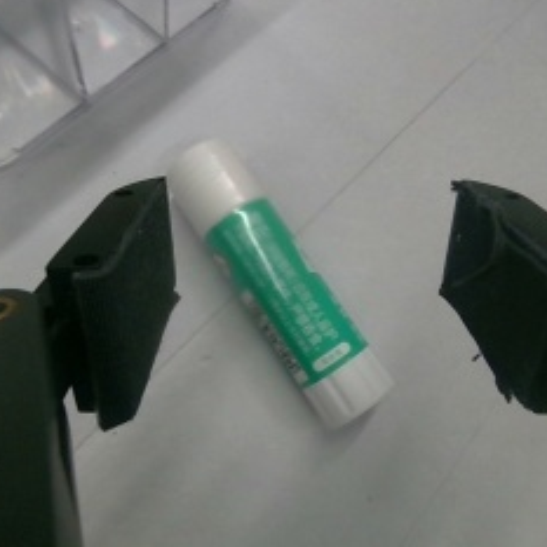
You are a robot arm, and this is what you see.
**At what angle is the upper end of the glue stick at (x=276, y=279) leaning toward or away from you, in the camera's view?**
away by 11°

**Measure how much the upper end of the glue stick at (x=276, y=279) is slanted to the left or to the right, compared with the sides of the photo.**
left by 33°

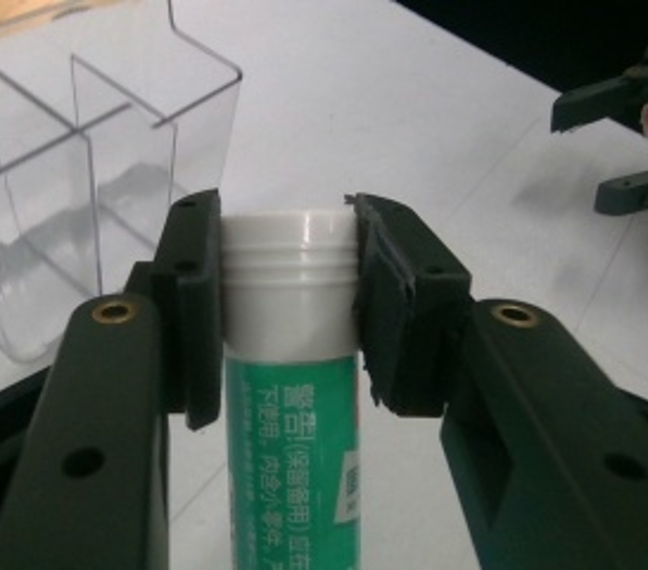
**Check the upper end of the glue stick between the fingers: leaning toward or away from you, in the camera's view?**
toward

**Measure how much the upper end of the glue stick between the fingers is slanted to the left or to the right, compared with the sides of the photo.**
left by 4°

